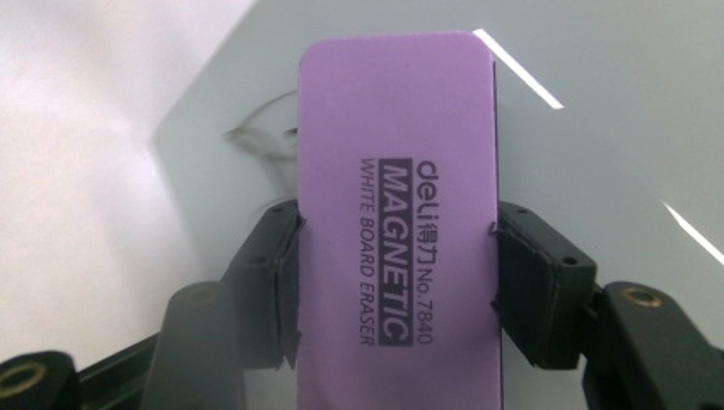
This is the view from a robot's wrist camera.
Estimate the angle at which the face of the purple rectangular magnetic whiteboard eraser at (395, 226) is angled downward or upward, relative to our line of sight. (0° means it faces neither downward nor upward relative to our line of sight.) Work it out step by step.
Normal (right, down, forward): x=-0.10, y=-0.08, z=-0.99
Result: 1 degree up

